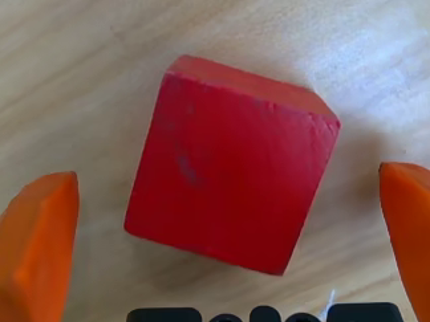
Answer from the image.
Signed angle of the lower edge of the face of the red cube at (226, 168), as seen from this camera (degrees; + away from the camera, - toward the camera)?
16
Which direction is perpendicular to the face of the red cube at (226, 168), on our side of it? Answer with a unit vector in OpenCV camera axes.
(-0.05, 0.26, -0.96)
